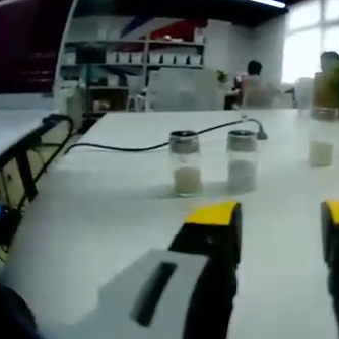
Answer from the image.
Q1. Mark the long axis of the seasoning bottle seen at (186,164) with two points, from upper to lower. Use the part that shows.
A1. (184,131) and (189,196)

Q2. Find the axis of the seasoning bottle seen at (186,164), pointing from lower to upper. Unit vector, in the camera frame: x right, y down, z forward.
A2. x=-0.09, y=-0.91, z=-0.40

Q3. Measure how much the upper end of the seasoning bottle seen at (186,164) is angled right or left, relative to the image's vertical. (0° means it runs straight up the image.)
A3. Left by 5°

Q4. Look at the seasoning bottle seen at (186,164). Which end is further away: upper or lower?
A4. The lower end

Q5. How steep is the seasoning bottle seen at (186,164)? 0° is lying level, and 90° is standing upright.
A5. 89°

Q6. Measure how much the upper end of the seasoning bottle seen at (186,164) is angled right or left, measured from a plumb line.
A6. Left by 1°

